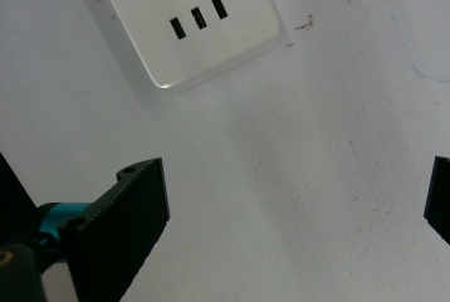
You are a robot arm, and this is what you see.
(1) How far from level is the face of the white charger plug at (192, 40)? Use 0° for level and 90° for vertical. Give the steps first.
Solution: Normal (right, down, forward): (-0.10, 0.14, -0.99)
Up: (-0.10, 0.15, -0.98)
Result: 1°
